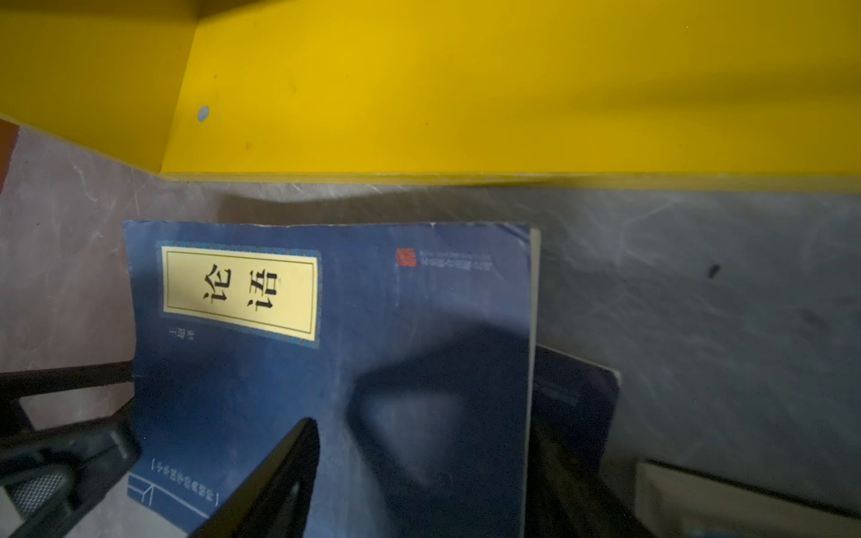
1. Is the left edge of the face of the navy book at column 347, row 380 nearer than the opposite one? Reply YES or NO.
NO
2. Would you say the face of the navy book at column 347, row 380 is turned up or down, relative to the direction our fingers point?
Up
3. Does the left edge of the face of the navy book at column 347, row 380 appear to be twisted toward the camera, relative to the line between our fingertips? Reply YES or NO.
NO
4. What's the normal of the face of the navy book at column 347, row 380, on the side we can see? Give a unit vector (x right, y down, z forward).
(-0.38, -0.02, -0.93)
